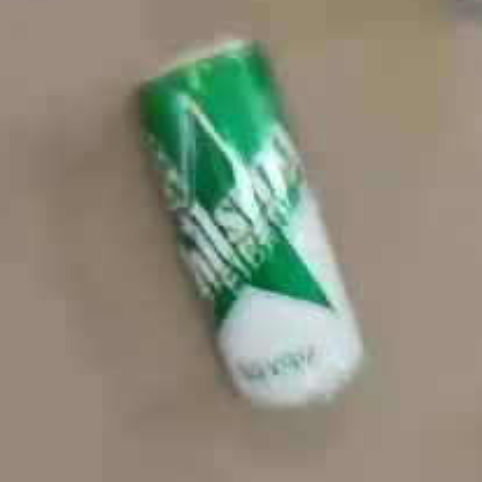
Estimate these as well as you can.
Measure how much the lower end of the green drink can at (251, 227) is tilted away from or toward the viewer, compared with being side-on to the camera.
5° away from the viewer
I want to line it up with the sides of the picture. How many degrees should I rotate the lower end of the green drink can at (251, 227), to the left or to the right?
turn it 18° to the left
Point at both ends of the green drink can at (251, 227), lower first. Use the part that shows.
(311, 403) and (196, 50)
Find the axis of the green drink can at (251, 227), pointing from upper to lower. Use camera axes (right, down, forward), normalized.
(0.33, 0.94, 0.09)
